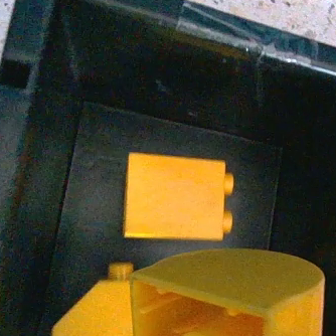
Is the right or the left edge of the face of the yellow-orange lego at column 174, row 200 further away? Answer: the right edge
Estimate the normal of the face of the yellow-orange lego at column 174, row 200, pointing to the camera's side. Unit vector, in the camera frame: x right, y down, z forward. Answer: [0.13, -0.20, -0.97]
